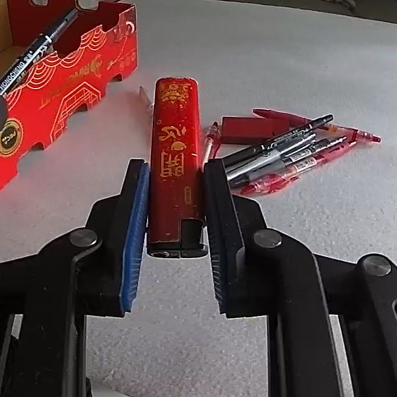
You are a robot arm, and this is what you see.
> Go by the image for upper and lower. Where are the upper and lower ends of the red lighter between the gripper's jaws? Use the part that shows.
(178,77) and (174,257)
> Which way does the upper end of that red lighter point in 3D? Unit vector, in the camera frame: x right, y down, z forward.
(-0.02, -0.86, 0.50)
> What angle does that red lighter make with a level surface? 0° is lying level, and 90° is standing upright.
13 degrees
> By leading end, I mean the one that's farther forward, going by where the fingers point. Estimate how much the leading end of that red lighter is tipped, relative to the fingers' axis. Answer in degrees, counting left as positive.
-1
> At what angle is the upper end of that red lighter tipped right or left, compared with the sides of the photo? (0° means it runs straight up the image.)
1 degree right
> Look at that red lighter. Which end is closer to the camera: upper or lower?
the lower end
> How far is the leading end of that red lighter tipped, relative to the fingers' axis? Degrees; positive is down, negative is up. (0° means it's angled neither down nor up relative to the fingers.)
-26
